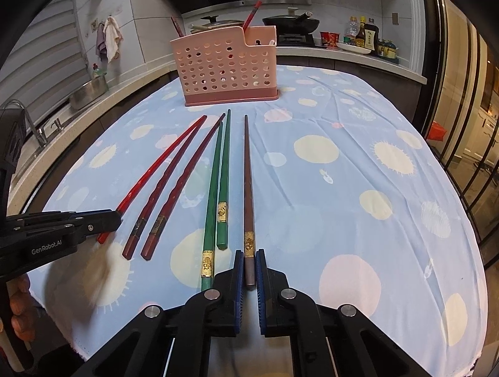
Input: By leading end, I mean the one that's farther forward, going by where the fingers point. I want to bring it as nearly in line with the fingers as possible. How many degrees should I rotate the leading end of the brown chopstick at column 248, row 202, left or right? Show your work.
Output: Ends: upper column 246, row 115; lower column 251, row 290
Axis, lower to upper (right, down, forward): x=-0.02, y=-0.70, z=0.71
Fingers: x=0.00, y=-0.15, z=0.99
Result: Turn it right by 2°
